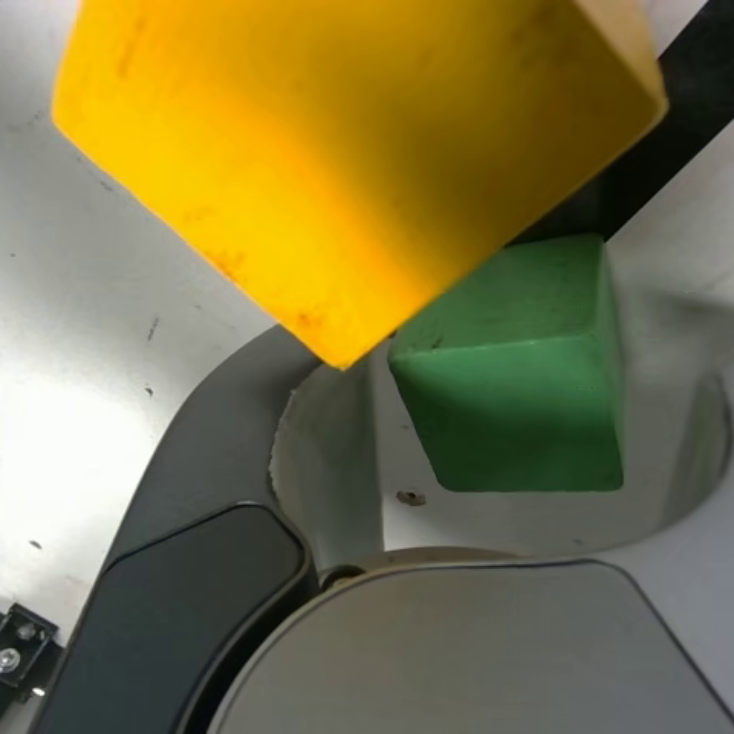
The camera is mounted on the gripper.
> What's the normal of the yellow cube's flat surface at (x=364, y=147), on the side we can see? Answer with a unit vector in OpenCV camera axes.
[-0.29, 0.61, -0.74]
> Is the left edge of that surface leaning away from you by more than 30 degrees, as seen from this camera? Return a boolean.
false
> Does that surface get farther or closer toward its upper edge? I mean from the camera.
closer
